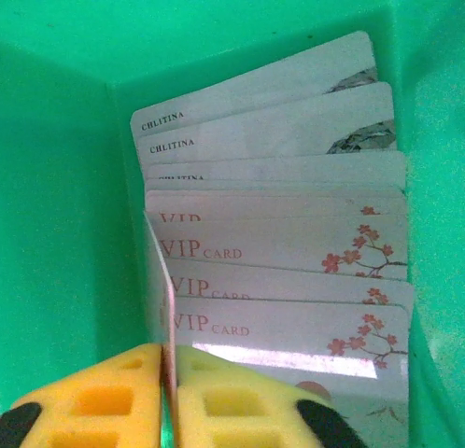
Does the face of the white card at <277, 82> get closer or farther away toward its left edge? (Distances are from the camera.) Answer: farther away
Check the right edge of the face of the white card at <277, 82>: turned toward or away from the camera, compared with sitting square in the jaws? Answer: toward the camera
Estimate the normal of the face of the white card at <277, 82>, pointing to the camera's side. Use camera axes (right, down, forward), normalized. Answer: (-0.31, 0.12, -0.94)
